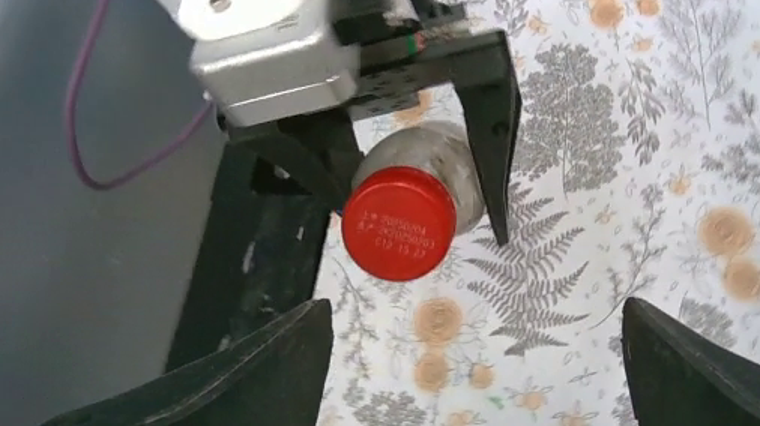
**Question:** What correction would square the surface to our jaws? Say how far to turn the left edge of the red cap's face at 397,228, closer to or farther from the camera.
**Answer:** 0°.

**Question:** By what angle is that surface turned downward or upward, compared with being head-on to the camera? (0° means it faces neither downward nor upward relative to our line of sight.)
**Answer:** 25° down.

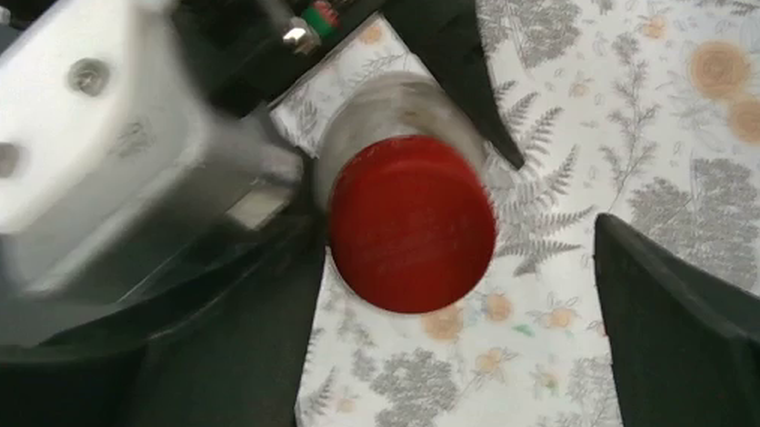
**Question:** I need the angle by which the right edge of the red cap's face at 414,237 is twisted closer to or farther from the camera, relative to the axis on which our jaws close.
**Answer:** 10° farther.

